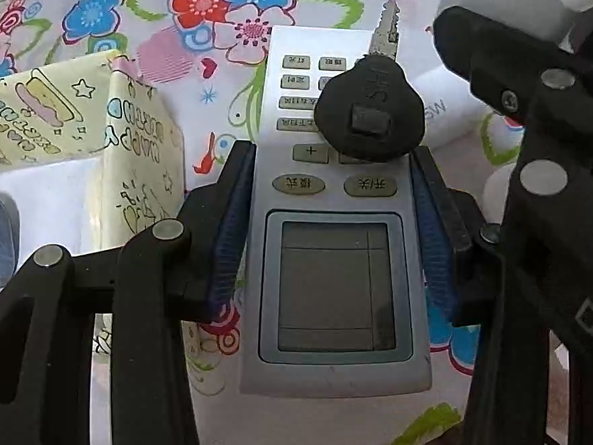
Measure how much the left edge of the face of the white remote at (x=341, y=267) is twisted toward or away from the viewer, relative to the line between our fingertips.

toward by 3 deg

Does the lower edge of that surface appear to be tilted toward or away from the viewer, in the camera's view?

toward

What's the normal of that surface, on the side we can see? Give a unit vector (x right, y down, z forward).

[0.00, -0.33, -0.94]

